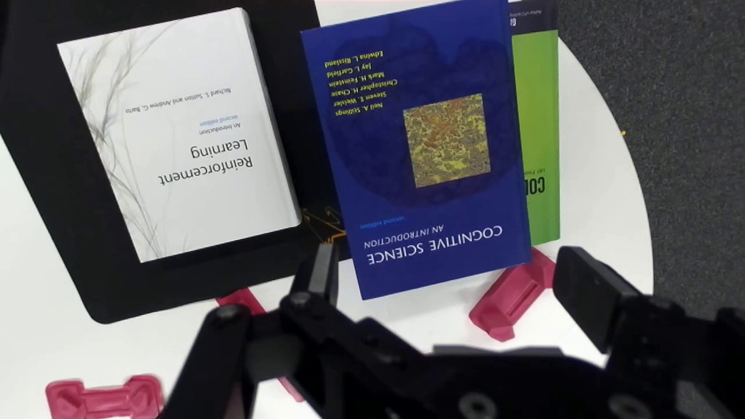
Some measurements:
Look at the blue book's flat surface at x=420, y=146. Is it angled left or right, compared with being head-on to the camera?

Right.

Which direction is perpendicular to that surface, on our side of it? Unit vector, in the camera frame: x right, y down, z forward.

[0.12, 0.25, -0.96]

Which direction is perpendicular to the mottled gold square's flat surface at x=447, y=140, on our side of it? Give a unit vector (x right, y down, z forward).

[0.12, 0.25, -0.96]

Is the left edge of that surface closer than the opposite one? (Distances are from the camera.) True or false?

True.

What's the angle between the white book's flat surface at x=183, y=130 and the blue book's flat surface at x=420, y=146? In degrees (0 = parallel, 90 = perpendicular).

2°.

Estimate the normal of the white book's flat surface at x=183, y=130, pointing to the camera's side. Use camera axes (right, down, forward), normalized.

[0.14, 0.24, -0.96]

